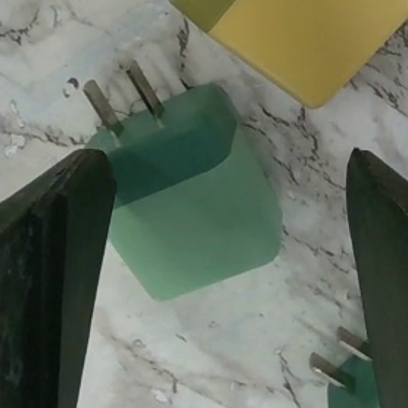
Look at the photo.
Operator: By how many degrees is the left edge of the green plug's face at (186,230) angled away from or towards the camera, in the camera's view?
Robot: away by 6°
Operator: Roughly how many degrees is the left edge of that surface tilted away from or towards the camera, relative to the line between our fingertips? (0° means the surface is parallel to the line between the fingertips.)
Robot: 0°
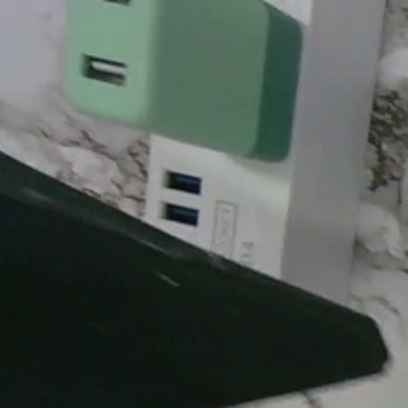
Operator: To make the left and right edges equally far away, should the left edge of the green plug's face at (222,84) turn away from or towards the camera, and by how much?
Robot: turn it away from the camera by 45°
